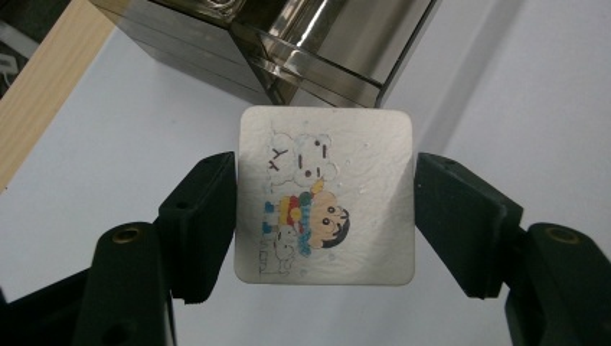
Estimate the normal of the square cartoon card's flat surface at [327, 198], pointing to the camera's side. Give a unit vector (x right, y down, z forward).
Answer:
[-0.01, -0.09, -1.00]
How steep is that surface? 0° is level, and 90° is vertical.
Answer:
11 degrees.
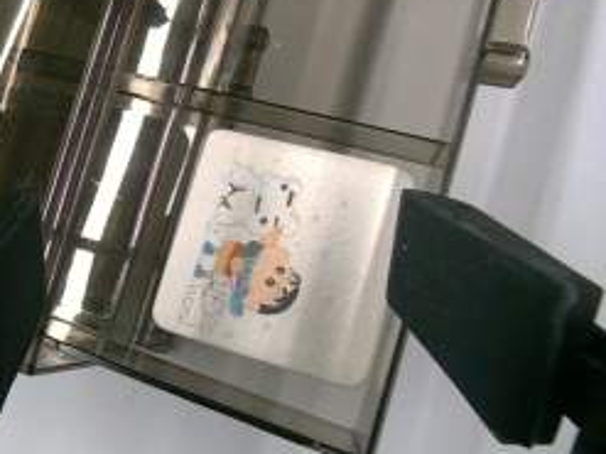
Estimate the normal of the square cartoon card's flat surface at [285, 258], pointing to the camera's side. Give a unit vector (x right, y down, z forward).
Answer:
[-0.04, -0.18, -0.98]
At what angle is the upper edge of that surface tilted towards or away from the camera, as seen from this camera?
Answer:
Away from the camera by 7 degrees.
